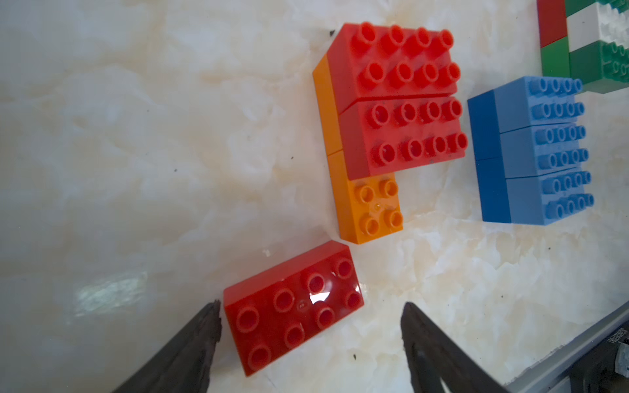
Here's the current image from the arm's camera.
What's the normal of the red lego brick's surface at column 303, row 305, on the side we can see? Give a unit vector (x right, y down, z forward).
x=0.38, y=-0.06, z=-0.92
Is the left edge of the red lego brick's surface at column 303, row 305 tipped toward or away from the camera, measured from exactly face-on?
toward the camera
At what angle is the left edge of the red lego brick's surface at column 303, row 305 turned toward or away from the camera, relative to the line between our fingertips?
toward the camera by 22°
